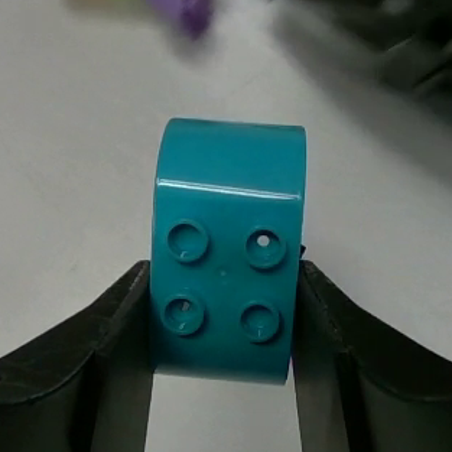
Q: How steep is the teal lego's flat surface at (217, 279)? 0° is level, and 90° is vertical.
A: 7 deg
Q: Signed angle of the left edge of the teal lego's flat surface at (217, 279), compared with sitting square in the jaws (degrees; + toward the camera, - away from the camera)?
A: -5
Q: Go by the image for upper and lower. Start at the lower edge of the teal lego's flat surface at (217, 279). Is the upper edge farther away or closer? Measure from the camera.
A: Closer
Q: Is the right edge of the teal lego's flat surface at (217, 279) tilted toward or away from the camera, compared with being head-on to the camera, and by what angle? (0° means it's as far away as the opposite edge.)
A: Toward by 6 deg
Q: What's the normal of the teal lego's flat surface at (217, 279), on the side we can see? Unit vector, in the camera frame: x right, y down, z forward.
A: (-0.09, 0.21, -0.97)
